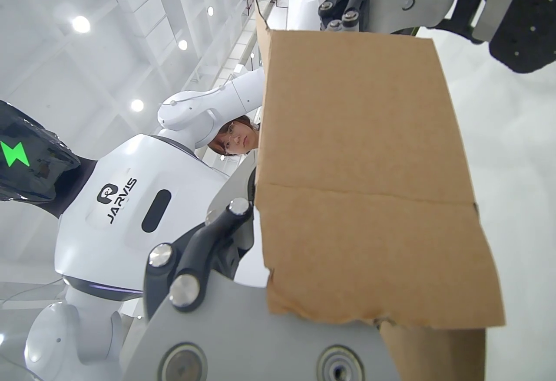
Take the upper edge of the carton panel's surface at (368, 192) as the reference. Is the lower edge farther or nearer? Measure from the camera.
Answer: Nearer
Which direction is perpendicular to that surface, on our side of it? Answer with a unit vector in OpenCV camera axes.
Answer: [0.03, -0.24, -0.97]
